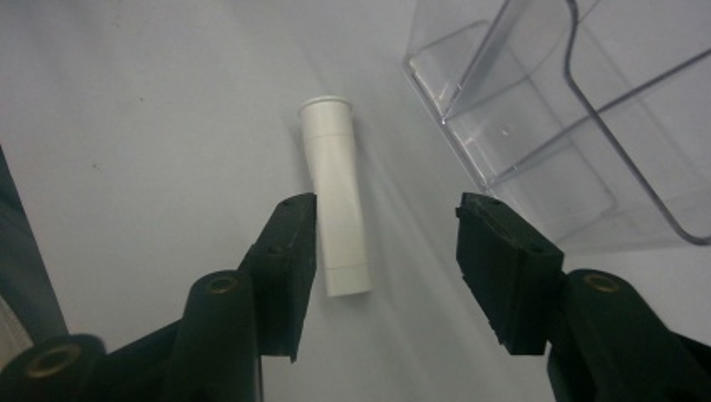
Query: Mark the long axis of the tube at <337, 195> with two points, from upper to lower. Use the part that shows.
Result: <322, 96> and <352, 294>
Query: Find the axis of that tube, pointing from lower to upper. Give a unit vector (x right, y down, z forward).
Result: x=-0.15, y=-0.97, z=0.18
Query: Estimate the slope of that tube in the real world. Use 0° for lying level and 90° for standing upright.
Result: 2°.
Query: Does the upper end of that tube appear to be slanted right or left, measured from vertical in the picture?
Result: Left.
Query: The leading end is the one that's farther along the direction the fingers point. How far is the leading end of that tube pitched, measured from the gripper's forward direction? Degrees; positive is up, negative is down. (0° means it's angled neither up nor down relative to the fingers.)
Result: 62
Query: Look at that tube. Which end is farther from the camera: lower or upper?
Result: Upper.
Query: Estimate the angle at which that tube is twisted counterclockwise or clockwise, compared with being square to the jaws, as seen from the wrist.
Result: Counterclockwise by 10°.
